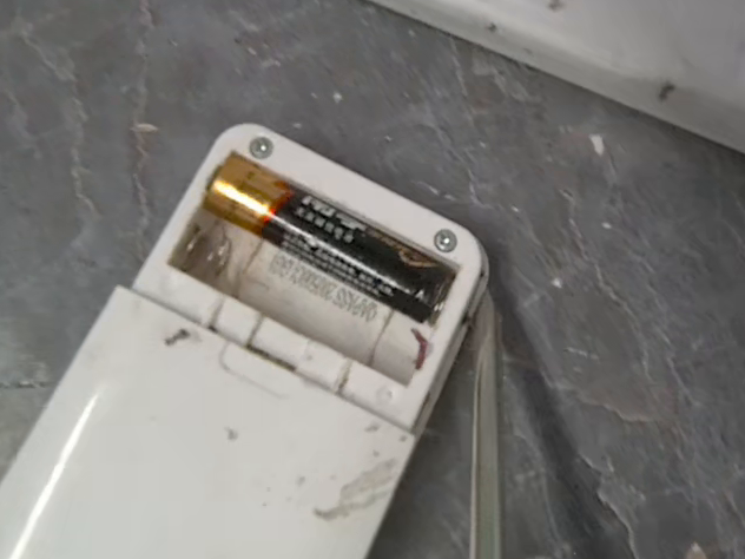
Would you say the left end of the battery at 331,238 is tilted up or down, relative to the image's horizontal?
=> up
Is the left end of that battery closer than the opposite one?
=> no
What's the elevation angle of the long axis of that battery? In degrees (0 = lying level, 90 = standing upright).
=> 2°
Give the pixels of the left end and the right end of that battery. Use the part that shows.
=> 213,173 and 443,300
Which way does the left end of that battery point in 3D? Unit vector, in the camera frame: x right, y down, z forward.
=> [-0.88, -0.46, 0.09]
